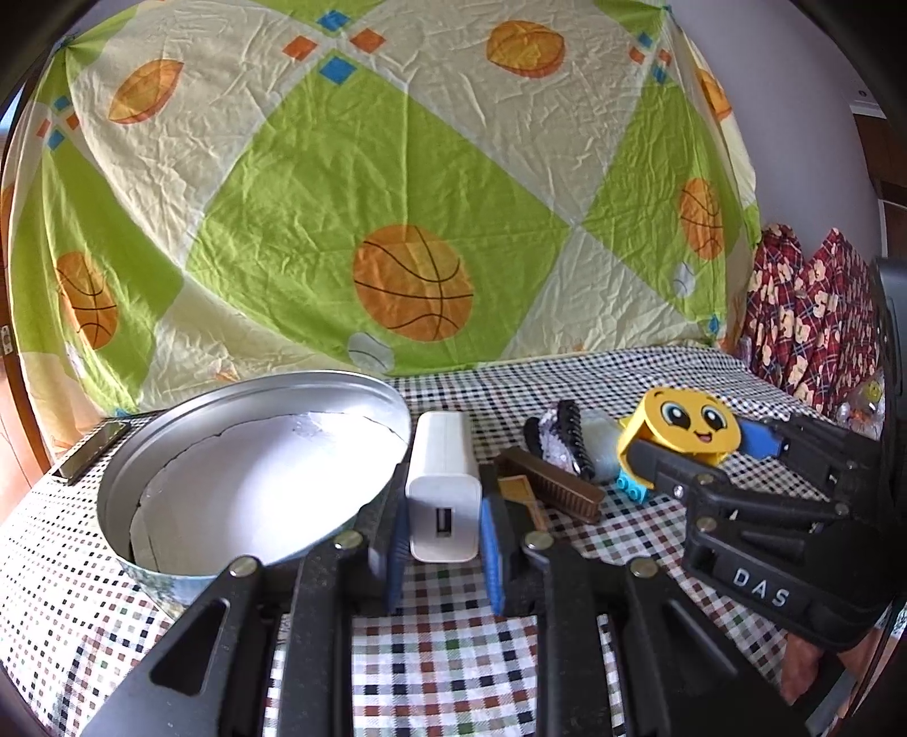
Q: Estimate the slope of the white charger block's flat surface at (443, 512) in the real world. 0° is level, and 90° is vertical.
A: 81°
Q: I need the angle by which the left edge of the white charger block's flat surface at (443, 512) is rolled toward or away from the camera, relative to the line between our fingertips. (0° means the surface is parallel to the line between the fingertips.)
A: 2° away from the camera
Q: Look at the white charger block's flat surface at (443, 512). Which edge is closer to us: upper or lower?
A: The upper edge
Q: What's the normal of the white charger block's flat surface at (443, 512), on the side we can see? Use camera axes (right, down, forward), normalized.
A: x=0.01, y=0.20, z=-0.98
